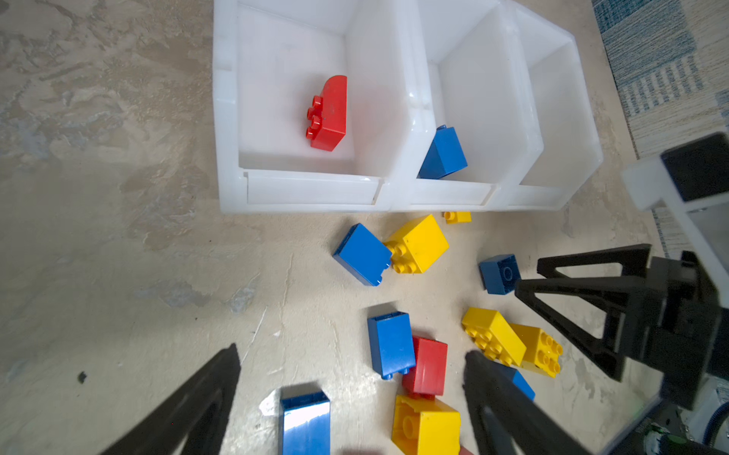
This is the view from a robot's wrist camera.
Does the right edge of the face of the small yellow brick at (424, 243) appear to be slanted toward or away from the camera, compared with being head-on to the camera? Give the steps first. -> Normal (right, down, forward): (0.45, -0.15, -0.88)
Result: away
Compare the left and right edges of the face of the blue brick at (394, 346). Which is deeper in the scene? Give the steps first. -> Normal (right, down, forward): (0.44, -0.16, -0.88)
Result: right
